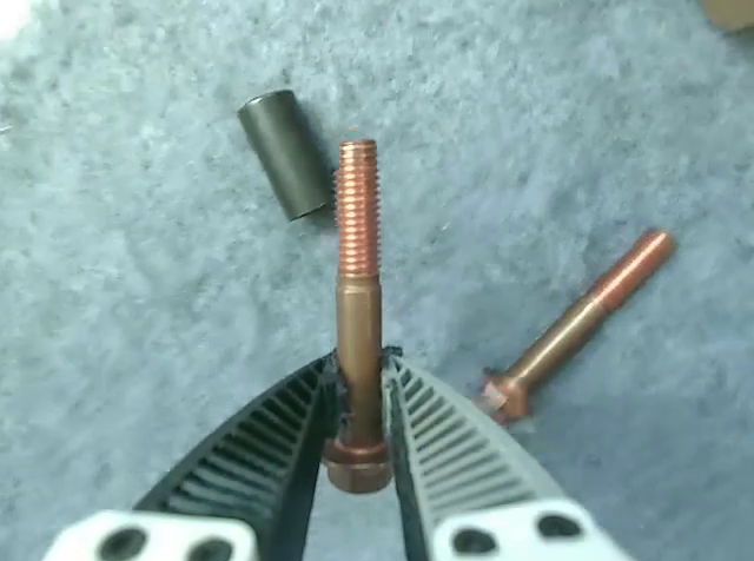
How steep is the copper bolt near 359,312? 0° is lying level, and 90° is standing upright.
1 degree

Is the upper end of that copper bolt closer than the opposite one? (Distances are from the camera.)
yes

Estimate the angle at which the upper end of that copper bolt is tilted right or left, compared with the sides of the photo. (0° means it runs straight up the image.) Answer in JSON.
{"direction": "none", "degrees": 0}

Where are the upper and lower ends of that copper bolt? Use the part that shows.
357,139 and 360,493

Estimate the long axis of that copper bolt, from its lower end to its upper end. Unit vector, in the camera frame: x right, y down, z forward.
(0.00, -0.97, -0.23)

